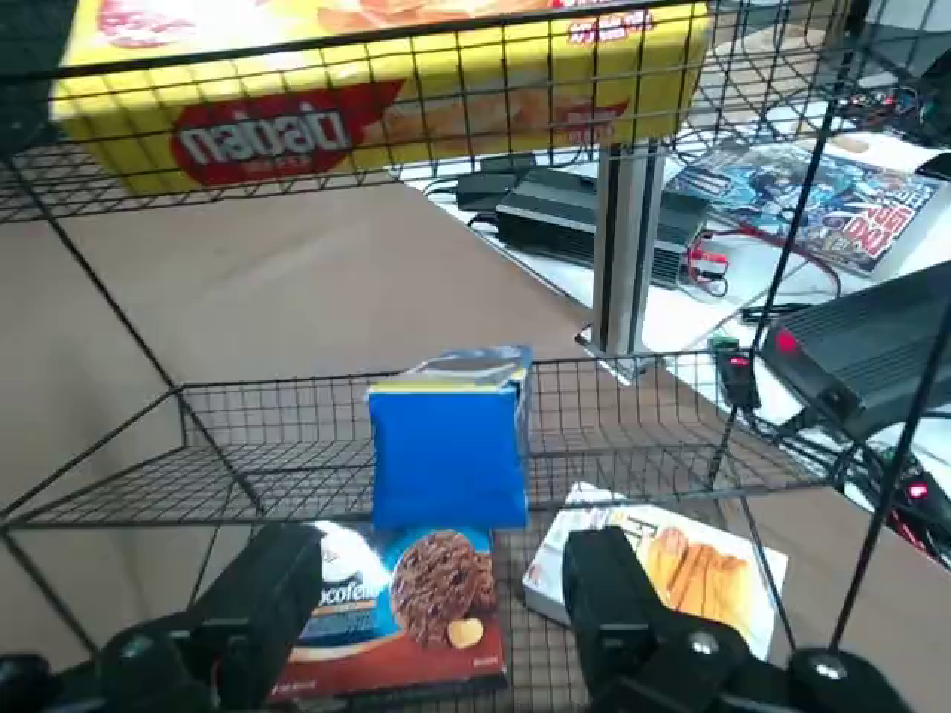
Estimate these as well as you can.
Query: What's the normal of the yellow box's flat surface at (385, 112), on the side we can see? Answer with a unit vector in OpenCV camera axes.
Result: (0.02, 0.85, -0.53)
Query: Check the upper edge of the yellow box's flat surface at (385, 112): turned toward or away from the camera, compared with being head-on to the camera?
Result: Toward.
